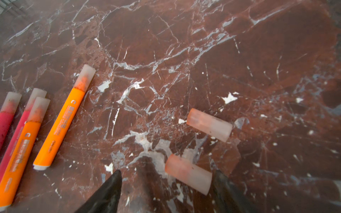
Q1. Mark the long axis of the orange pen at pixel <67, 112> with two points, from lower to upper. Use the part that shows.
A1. <38, 170> and <90, 66>

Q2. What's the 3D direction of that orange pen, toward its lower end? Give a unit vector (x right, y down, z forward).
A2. (-0.27, 0.92, -0.29)

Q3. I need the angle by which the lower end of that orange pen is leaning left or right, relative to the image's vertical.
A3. 27 degrees left.

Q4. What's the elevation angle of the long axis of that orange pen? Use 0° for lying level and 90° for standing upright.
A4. 1 degree.

